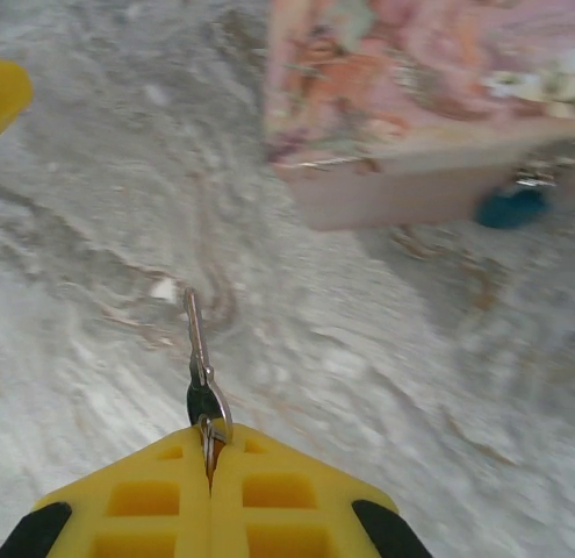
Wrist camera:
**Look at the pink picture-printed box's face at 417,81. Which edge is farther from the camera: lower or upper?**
upper

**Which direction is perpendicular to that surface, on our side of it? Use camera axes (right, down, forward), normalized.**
(-0.22, -0.29, -0.93)

